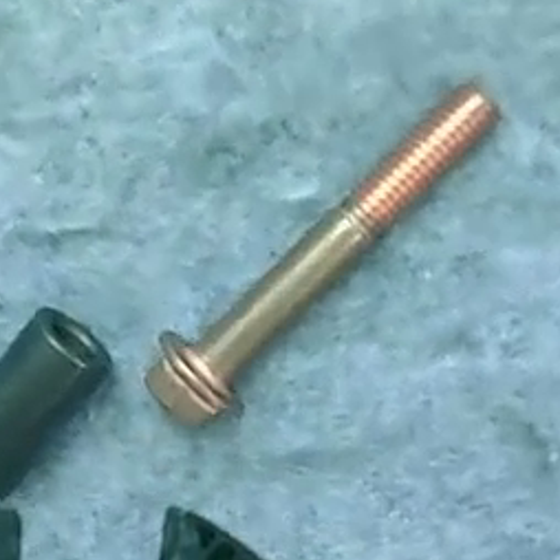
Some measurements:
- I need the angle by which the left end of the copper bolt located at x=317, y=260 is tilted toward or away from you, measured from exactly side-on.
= Away by 1 degree.
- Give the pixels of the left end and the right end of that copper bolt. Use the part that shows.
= x=164, y=409 and x=486, y=94
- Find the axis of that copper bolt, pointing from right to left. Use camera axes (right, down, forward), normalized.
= (-0.71, 0.70, 0.06)
